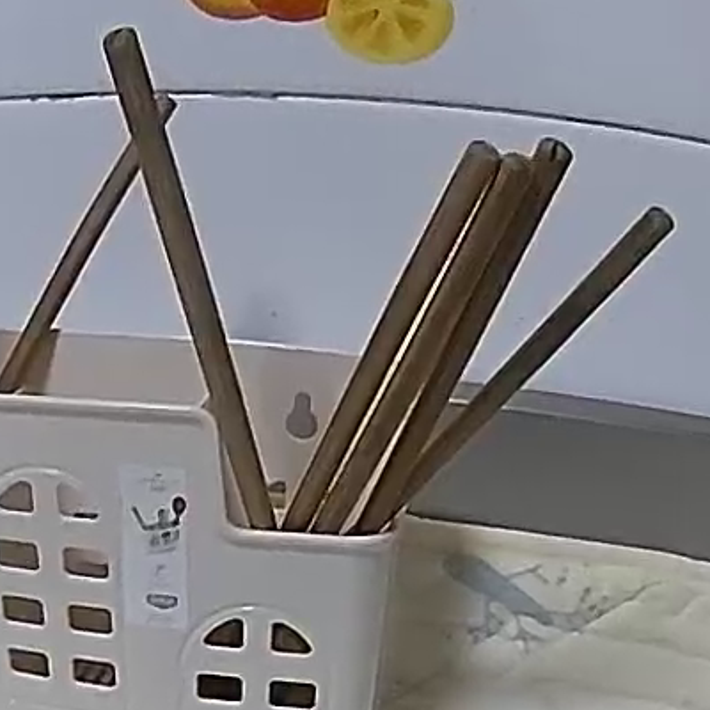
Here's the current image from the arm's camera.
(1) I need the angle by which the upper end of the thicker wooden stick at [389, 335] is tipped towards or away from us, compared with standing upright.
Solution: 27° towards us
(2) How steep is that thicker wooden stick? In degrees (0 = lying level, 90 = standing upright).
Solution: 59°
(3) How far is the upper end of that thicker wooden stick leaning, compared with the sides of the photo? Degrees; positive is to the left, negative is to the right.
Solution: -27
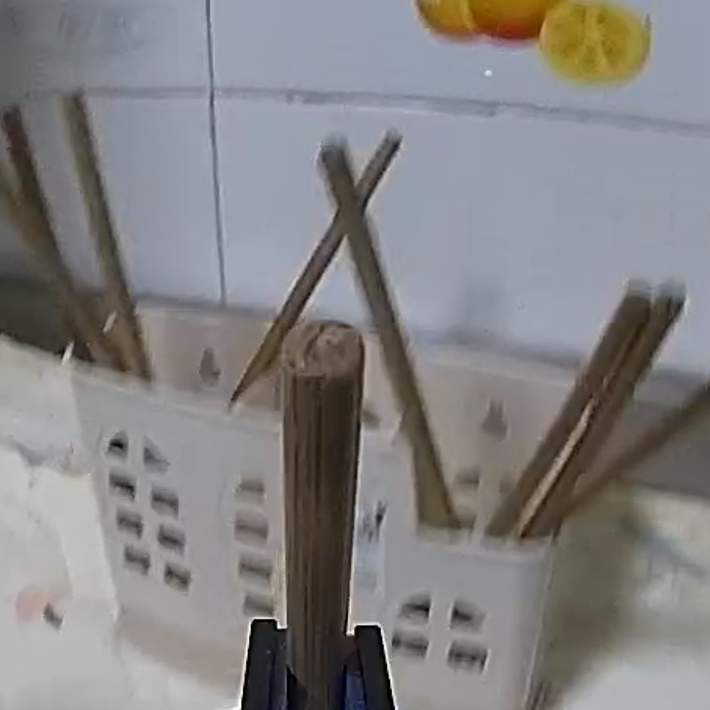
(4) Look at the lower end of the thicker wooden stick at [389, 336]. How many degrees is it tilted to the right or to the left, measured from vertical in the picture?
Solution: 17° to the right
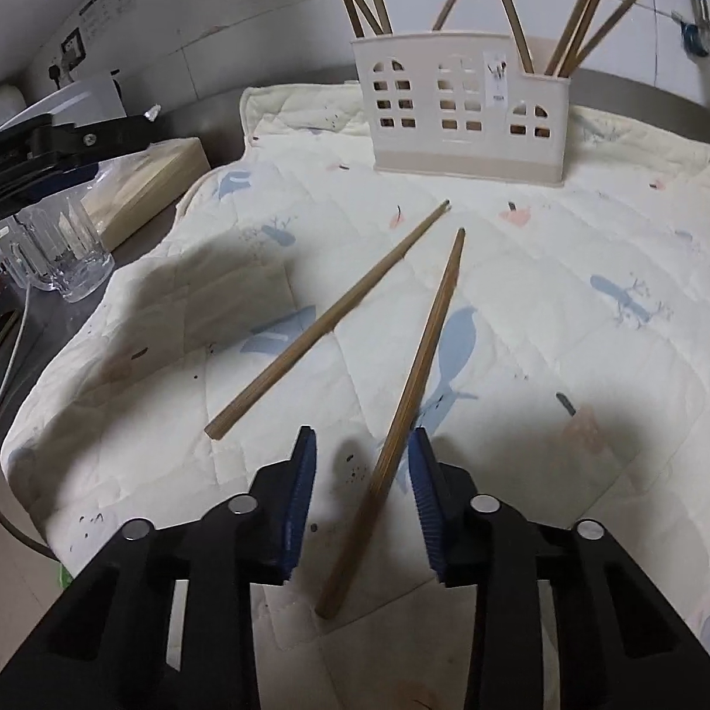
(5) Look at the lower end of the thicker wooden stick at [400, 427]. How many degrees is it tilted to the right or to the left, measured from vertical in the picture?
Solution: 20° to the left
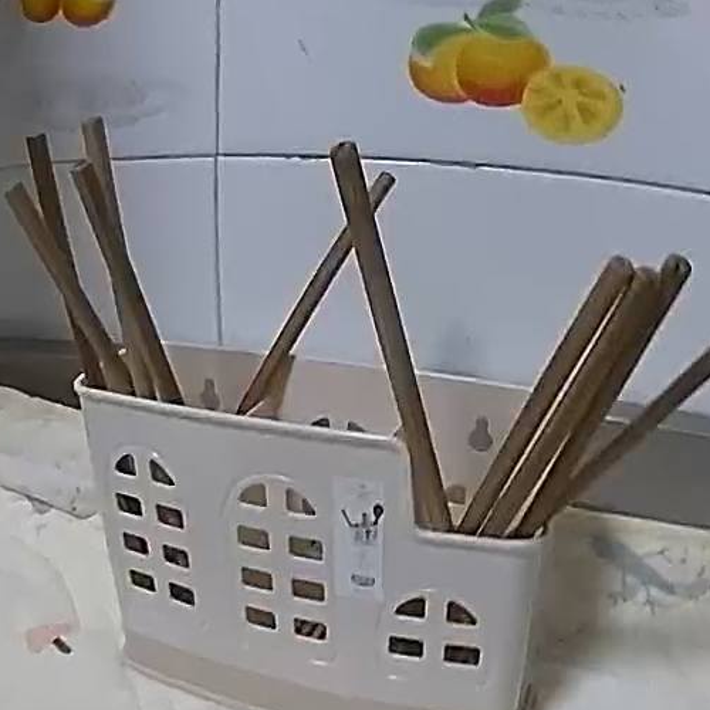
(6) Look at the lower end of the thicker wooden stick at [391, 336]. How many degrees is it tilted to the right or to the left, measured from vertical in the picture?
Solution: 14° to the right
